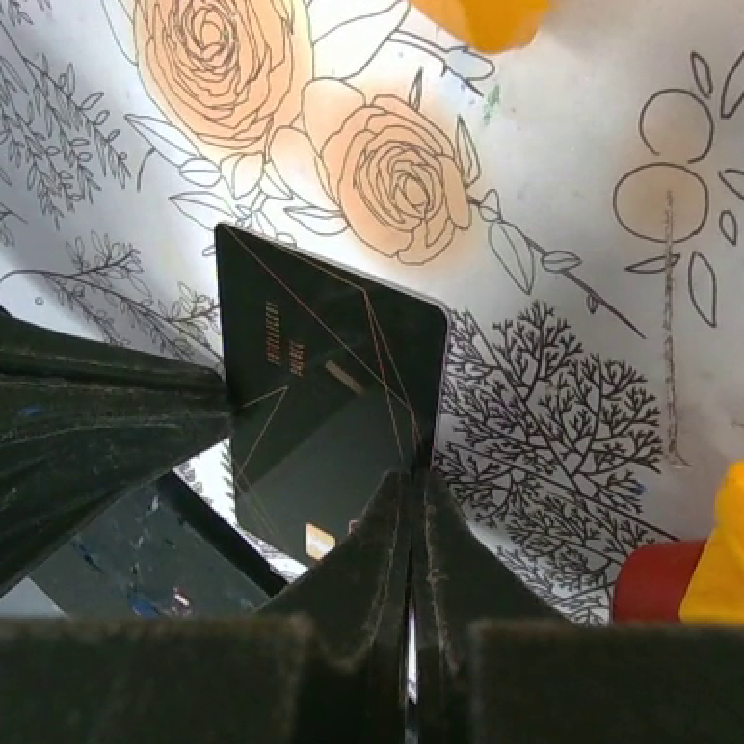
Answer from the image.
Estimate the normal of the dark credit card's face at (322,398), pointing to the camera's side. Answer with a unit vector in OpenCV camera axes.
(-0.57, 0.44, -0.70)
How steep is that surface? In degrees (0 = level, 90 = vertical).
1 degree
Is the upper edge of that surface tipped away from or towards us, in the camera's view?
Towards
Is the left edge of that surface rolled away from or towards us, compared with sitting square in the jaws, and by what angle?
Away by 32 degrees
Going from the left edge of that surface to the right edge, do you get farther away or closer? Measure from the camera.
Closer
